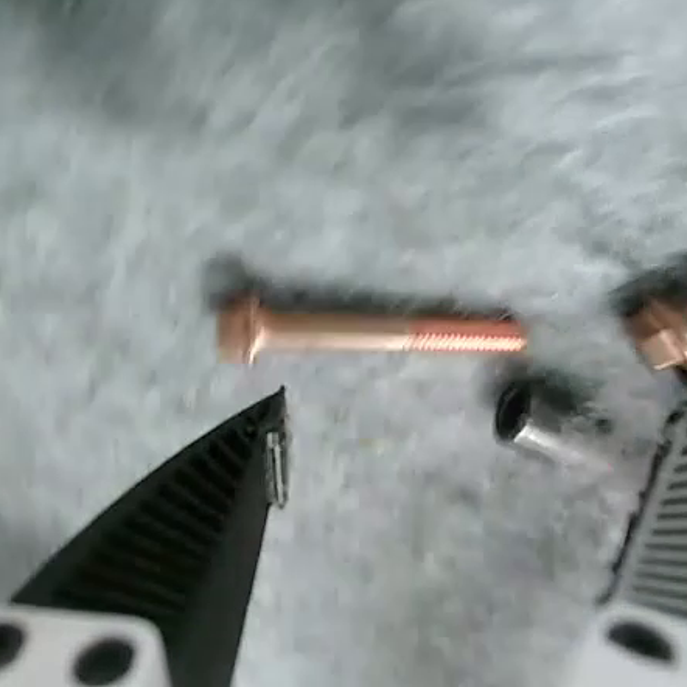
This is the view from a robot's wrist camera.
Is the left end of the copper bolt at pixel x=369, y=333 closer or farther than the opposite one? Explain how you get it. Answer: Ends: left x=218, y=329; right x=526, y=338
Axis, right to left (right, down, forward): x=-0.99, y=-0.03, z=-0.10
Result: closer
